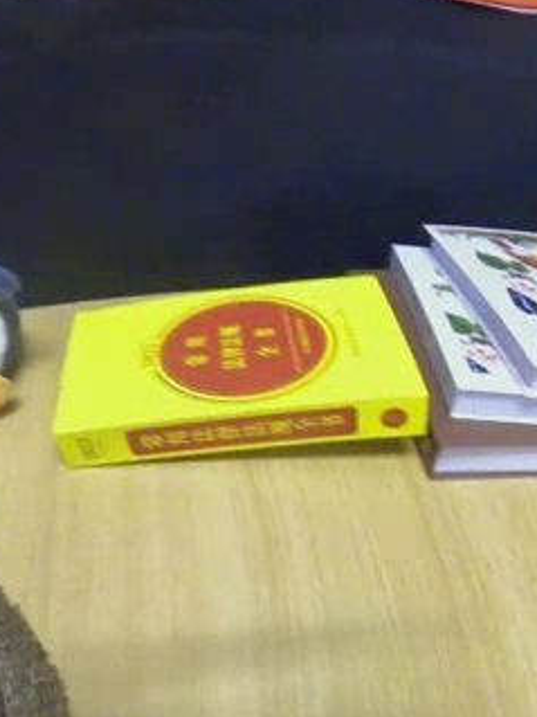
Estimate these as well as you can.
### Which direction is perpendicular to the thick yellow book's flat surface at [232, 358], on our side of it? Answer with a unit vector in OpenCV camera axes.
(-0.11, -0.79, -0.61)

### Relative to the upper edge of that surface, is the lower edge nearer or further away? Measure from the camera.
nearer

